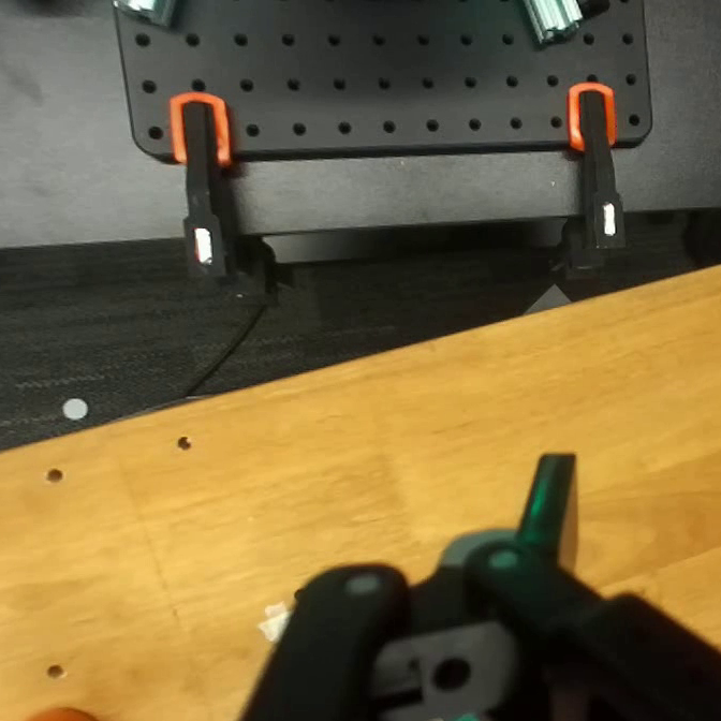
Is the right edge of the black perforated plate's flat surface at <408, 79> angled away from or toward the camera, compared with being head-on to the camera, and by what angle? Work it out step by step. Normal (right, down, forward): (-0.08, 0.06, -1.00)
Result: 0 degrees
